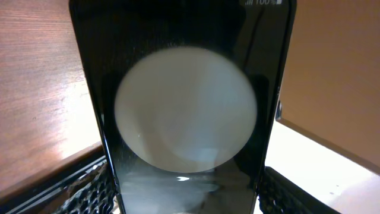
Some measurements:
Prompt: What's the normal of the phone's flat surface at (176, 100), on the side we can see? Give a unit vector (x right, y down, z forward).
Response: (0.03, 0.38, -0.92)

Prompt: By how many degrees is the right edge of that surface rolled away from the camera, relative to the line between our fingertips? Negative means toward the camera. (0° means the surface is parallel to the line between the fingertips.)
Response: 2

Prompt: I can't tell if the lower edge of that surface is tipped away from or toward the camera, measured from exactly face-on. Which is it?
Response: away from the camera

